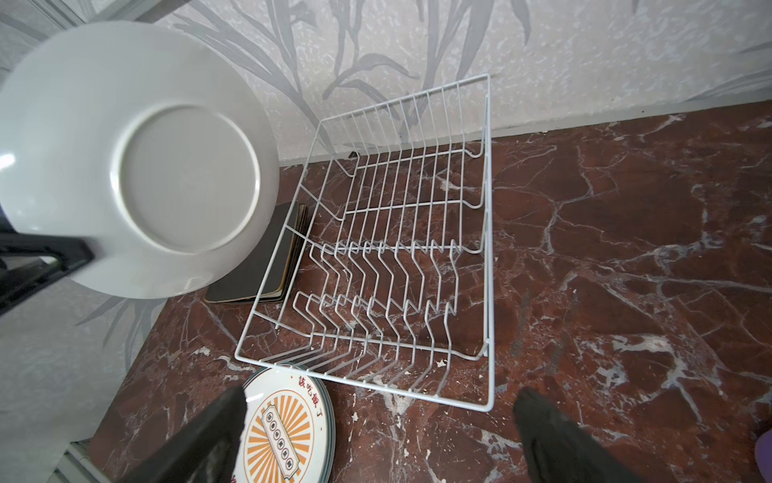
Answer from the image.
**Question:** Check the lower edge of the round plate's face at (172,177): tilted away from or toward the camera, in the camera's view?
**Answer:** away

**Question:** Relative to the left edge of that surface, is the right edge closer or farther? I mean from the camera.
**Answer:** farther

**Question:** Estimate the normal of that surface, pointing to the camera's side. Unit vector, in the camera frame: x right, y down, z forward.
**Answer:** [0.84, 0.27, -0.46]

